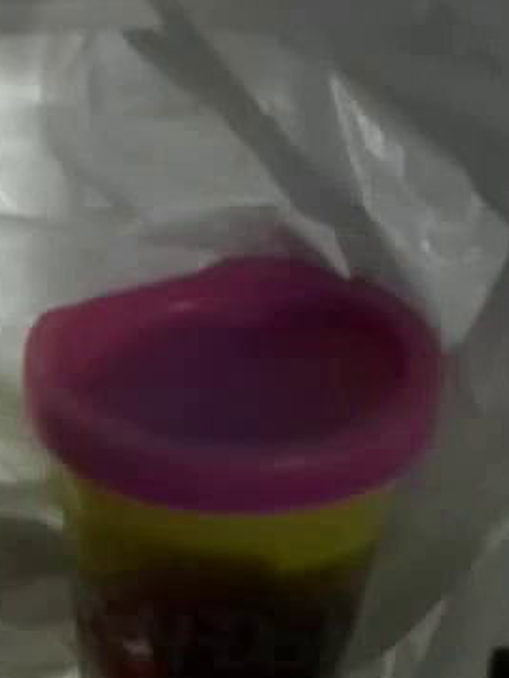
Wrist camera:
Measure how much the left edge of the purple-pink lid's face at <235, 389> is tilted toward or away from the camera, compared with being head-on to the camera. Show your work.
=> Normal (right, down, forward): [0.00, -0.83, -0.55]
Result: 0 deg
